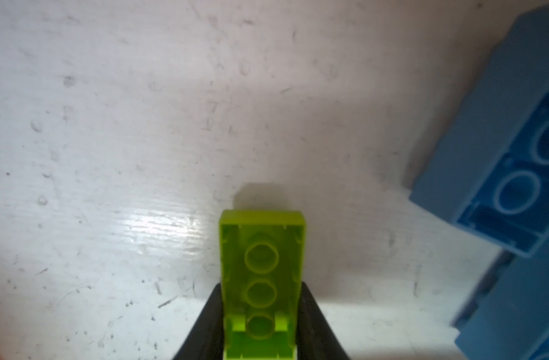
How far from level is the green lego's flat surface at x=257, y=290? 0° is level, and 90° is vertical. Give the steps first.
Normal (right, down, forward): (0.09, 0.18, -0.98)
Up: (0.08, 0.30, -0.95)
Result: 7°
